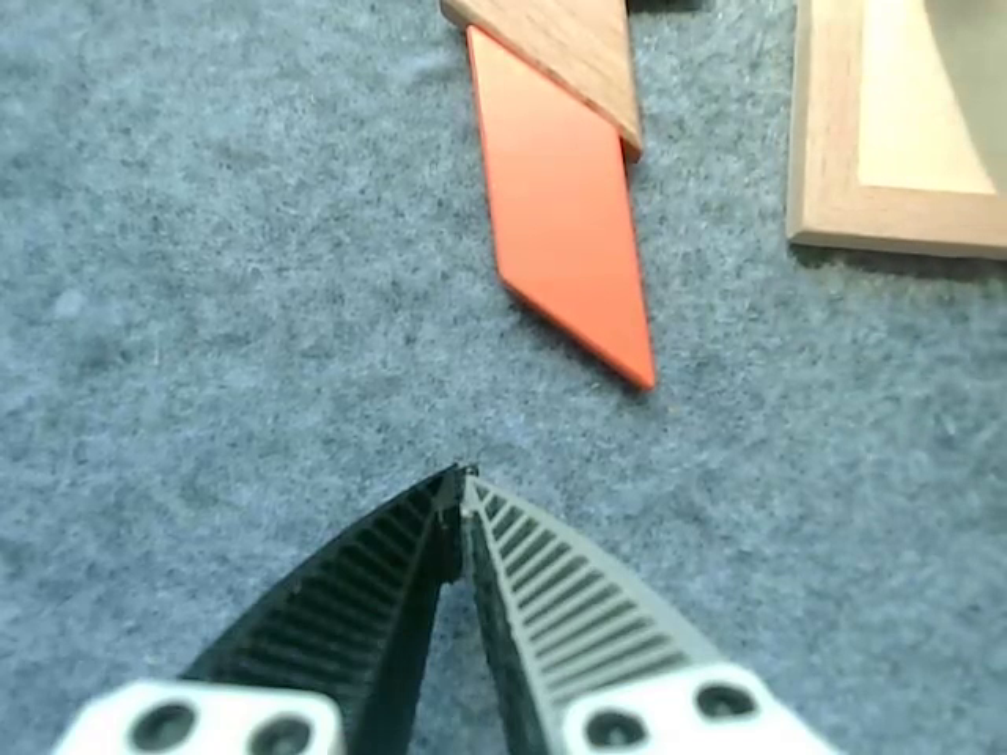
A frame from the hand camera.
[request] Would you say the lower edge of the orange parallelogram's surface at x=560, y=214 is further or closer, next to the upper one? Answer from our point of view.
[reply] closer
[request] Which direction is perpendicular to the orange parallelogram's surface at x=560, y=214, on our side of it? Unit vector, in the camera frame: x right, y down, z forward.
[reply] [-0.02, -0.07, -1.00]
